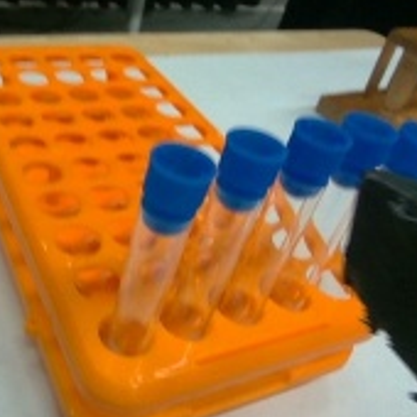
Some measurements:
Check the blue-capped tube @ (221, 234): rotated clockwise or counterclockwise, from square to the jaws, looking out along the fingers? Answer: clockwise
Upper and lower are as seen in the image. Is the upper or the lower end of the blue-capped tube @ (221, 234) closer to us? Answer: upper
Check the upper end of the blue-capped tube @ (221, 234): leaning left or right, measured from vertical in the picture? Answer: right
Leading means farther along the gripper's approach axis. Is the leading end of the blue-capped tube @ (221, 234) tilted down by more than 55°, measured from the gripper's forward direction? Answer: yes
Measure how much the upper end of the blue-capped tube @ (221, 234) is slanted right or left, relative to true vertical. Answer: 0°
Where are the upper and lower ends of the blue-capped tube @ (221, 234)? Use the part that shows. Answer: (261, 131) and (180, 336)
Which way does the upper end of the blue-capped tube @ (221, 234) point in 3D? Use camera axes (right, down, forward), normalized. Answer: x=0.26, y=-0.73, z=-0.63
